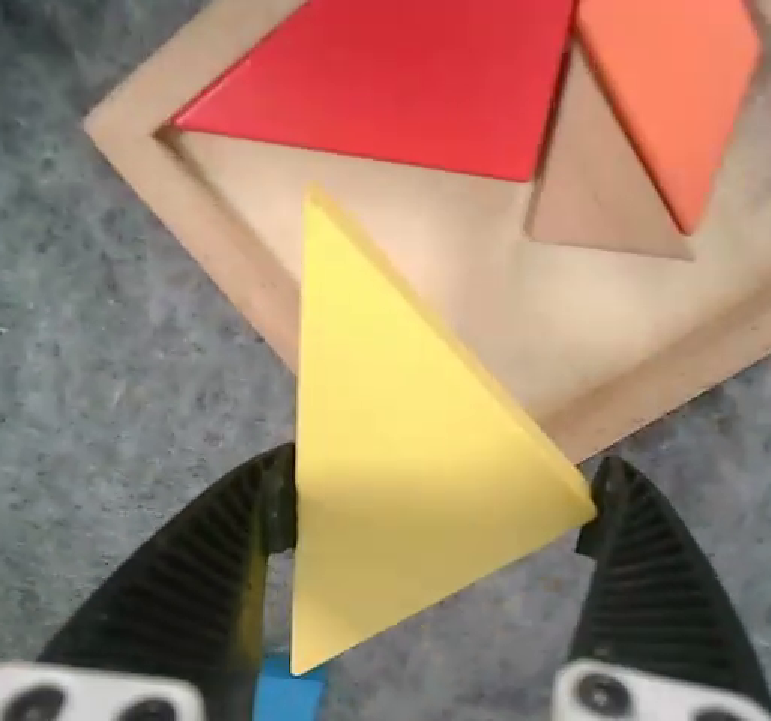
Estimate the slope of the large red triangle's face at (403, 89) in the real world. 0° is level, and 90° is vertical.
3 degrees.
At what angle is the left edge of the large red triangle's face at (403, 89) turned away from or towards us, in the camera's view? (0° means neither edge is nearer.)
Towards by 3 degrees.
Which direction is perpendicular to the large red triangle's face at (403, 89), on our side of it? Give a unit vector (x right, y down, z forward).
[0.02, 0.40, -0.92]
